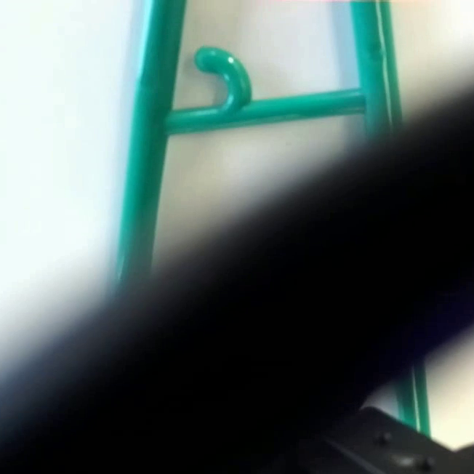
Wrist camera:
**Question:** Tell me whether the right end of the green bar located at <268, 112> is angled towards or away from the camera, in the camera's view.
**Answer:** Towards the camera.

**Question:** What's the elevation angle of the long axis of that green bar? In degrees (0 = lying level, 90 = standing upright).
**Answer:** 2 degrees.

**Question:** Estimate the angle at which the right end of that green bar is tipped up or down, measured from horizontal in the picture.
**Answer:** Up by 8 degrees.

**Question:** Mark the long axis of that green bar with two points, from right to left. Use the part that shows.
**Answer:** <364, 99> and <165, 126>

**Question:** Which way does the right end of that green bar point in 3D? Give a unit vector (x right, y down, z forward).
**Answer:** (0.94, -0.14, -0.30)

